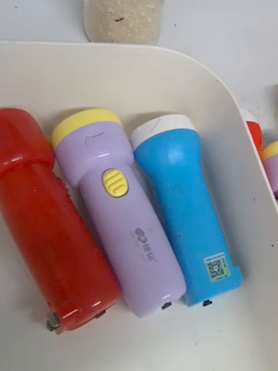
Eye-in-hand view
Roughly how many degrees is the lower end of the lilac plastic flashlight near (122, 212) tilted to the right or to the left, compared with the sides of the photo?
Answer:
to the right by 24 degrees
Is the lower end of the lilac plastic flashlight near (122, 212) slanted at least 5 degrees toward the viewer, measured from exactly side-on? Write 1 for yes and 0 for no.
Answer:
1
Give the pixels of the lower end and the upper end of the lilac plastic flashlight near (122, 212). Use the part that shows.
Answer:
(164, 308) and (78, 112)
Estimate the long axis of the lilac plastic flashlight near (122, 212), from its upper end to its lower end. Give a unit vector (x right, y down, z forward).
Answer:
(0.40, 0.86, -0.32)
